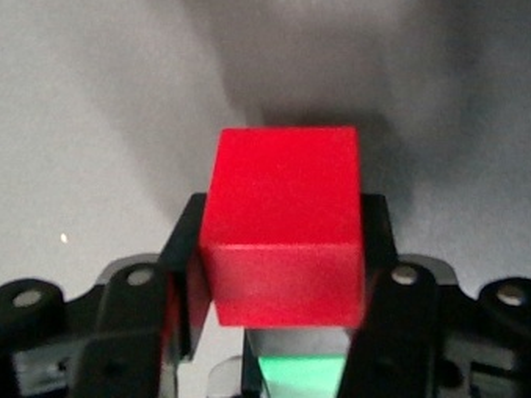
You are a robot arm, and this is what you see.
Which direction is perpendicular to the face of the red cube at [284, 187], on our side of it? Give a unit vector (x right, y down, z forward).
[-0.06, -0.61, -0.79]

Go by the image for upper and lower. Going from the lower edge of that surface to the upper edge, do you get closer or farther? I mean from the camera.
Farther.

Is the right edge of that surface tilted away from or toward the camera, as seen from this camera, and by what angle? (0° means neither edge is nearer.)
Toward by 3°.

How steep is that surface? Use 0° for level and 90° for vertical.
89°.

